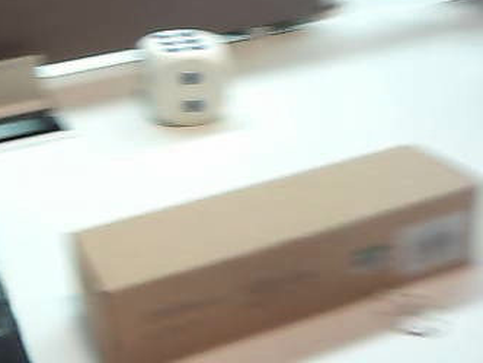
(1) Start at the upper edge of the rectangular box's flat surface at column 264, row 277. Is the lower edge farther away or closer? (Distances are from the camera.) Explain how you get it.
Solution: Normal (right, down, forward): x=0.51, y=0.43, z=-0.74
Result: farther away
